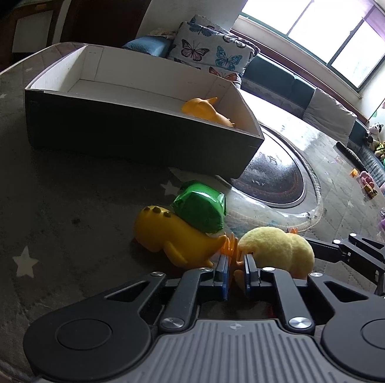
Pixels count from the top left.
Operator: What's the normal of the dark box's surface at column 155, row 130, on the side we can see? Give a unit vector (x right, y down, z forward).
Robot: x=0.09, y=0.79, z=-0.60
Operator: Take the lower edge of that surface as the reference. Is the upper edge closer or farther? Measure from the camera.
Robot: closer
